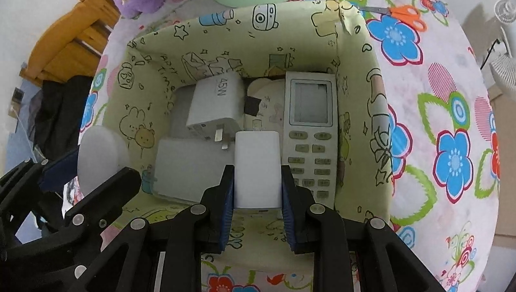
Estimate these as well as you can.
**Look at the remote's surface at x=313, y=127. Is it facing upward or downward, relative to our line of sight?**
up

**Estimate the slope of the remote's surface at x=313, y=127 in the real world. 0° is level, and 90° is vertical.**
6 degrees

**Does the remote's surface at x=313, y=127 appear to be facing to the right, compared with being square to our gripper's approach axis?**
no

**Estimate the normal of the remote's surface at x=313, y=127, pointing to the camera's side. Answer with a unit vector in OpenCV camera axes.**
x=-0.14, y=-0.10, z=-0.99

